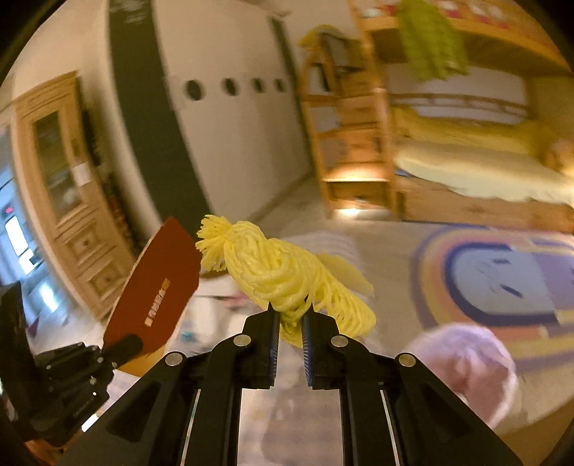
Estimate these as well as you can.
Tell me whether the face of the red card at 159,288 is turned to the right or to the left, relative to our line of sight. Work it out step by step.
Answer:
Normal (right, down, forward): (0.85, -0.07, -0.52)
Result: To the right.
